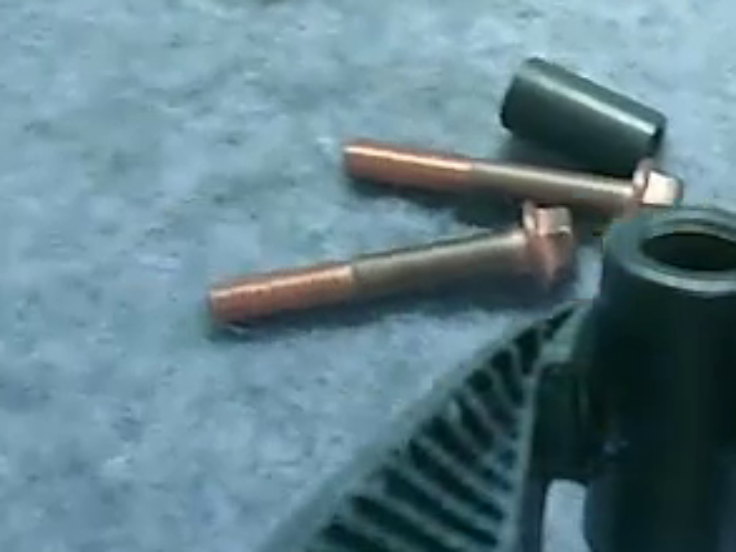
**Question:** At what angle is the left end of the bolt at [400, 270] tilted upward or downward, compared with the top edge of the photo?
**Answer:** down by 10°

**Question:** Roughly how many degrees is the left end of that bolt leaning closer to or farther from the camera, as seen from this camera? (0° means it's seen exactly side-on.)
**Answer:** farther by 13°

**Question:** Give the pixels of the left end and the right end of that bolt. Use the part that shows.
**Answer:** [208, 304] and [573, 240]

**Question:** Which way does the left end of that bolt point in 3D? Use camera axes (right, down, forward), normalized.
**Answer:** [-0.96, 0.16, 0.25]

